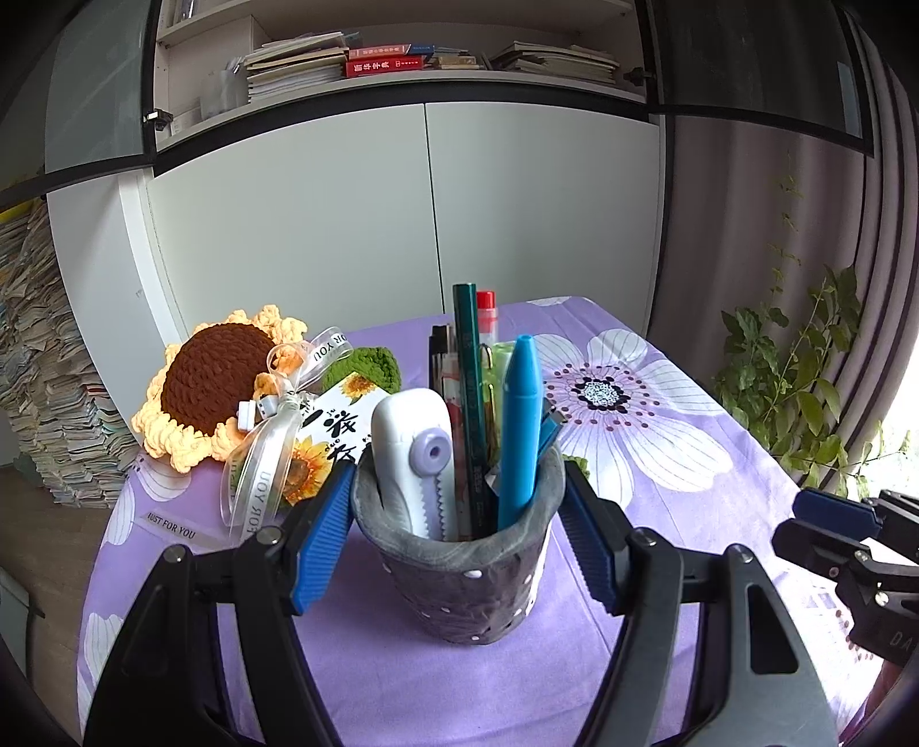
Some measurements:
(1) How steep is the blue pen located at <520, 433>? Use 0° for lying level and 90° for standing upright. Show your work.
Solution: Ends: lower <511, 531>; upper <526, 335>
Axis, upper to lower (right, down, forward): (0.03, 0.90, 0.43)
Up: (-0.07, -0.82, -0.56)
Result: 81°
